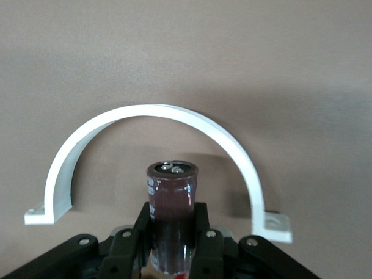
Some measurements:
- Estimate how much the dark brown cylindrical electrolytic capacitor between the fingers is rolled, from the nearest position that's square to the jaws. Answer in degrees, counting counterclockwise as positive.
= -2
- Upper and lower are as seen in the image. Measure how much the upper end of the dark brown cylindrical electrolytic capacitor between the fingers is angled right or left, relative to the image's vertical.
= 0°
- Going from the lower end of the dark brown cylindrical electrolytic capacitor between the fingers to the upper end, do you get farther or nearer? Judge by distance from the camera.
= nearer
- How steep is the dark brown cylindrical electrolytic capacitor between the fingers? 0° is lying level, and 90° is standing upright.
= 0°
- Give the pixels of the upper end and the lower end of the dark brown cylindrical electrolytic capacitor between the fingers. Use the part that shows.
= (173, 160) and (174, 274)
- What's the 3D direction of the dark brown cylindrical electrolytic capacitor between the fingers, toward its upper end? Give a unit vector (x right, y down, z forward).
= [0.01, -0.98, -0.21]
